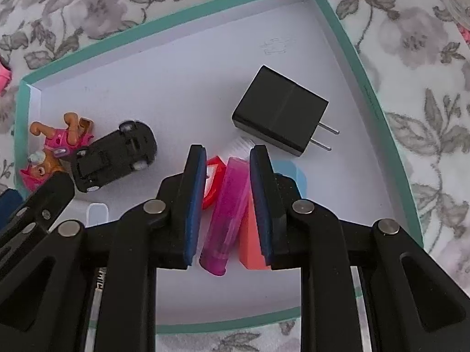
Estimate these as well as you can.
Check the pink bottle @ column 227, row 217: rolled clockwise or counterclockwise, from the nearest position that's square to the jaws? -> Clockwise.
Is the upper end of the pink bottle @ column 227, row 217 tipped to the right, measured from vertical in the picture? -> Yep.
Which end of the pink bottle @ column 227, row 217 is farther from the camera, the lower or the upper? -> The lower end.
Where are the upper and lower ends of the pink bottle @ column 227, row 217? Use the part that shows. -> column 244, row 159 and column 209, row 274
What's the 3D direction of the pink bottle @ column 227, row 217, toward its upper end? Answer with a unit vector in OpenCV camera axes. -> (0.26, -0.95, -0.17)
